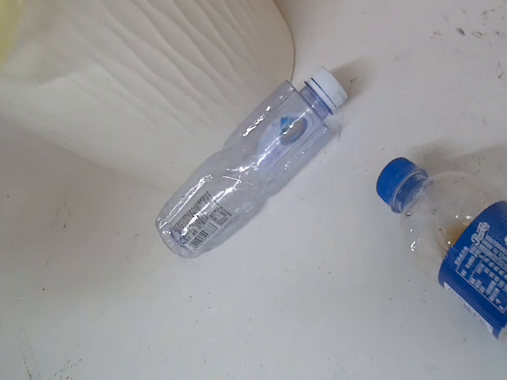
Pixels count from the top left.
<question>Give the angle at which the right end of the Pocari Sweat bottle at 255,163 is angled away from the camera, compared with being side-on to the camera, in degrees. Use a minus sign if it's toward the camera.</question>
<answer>-6</answer>
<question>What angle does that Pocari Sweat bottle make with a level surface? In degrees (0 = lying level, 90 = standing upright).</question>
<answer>2 deg</answer>
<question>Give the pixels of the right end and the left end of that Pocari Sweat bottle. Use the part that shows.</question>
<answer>338,82 and 168,247</answer>
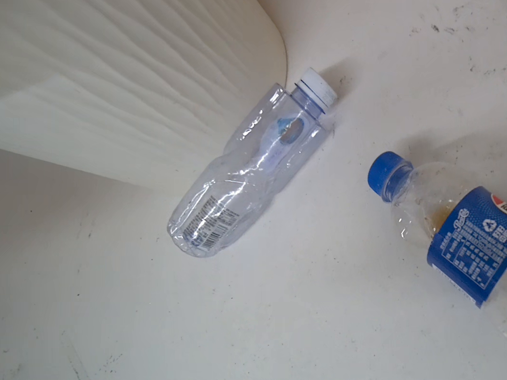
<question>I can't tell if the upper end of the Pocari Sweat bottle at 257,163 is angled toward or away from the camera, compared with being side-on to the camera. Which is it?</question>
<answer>toward</answer>
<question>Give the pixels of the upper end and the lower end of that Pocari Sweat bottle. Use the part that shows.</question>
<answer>324,79 and 186,252</answer>
